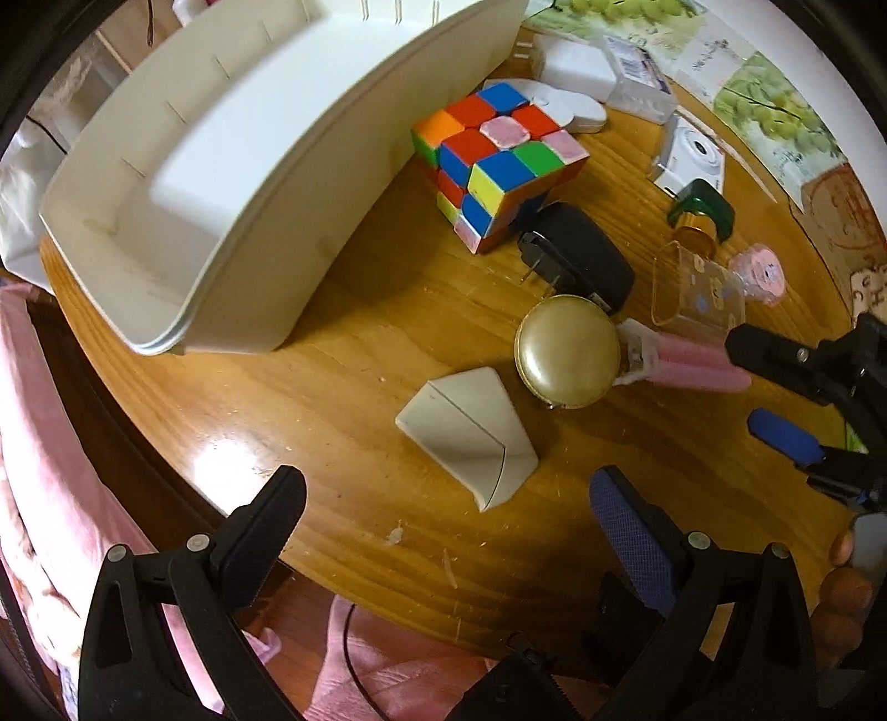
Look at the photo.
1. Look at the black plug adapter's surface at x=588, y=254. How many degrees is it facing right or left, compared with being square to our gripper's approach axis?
right by 4 degrees
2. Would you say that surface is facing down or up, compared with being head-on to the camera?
up
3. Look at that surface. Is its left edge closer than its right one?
yep
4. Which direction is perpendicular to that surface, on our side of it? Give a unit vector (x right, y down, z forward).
(0.07, -0.09, -0.99)
